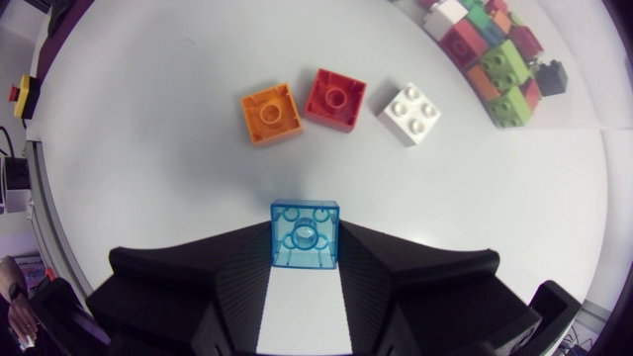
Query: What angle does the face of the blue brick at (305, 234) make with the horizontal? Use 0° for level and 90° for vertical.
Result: 1°
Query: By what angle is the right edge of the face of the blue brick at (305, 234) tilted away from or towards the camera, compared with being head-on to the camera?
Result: 3° towards the camera
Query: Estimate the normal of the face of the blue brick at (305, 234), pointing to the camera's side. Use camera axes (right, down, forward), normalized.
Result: x=0.00, y=0.02, z=-1.00
